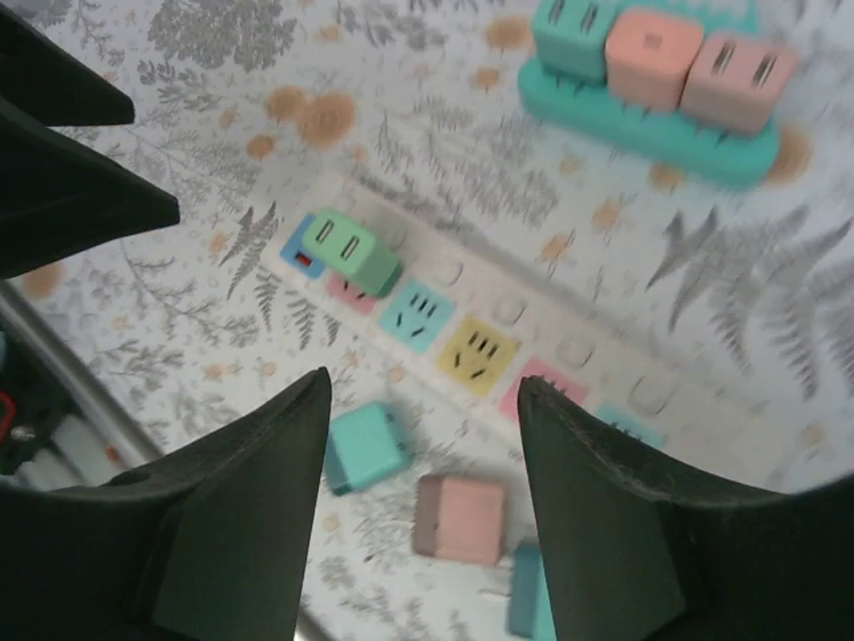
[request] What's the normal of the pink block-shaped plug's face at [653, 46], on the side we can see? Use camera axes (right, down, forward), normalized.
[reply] (-0.37, -0.03, -0.93)
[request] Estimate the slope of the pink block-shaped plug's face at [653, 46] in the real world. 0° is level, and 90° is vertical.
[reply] 14°.
